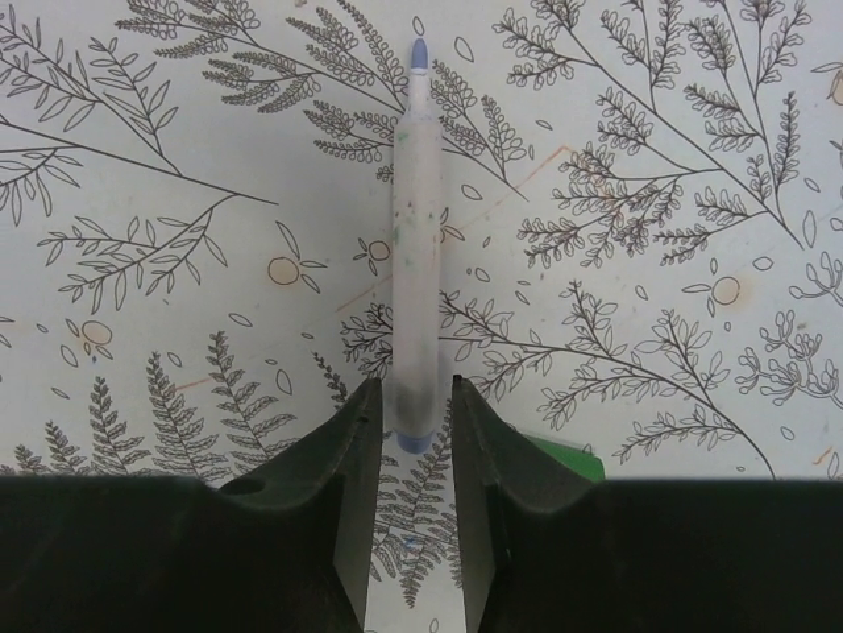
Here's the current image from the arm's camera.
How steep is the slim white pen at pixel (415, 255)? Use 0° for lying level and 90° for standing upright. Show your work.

Ends: upper (421, 38); lower (411, 452)
Axis, lower to upper (right, down, forward): [0.03, -0.98, -0.20]
Up: [0.09, 0.24, -0.97]
Result: 3 degrees.

